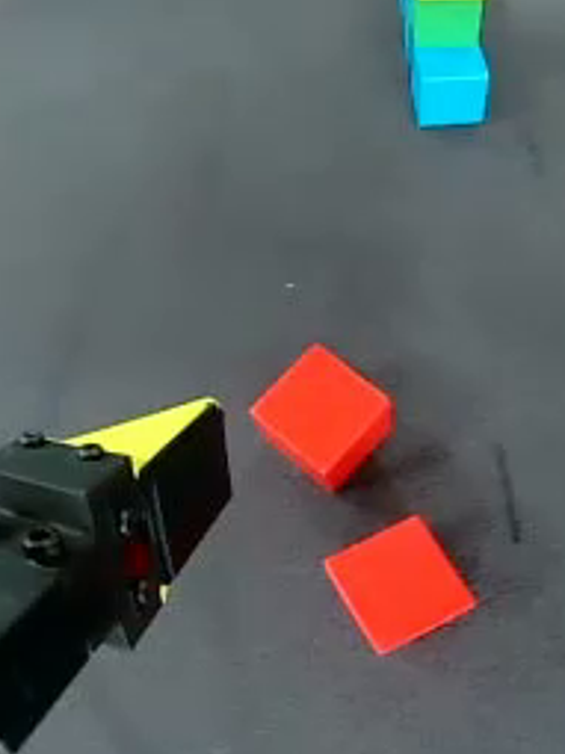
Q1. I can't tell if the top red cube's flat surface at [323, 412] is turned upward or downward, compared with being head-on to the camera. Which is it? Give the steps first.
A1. Normal (right, down, forward): (-0.16, -0.37, -0.92)
Result: Up

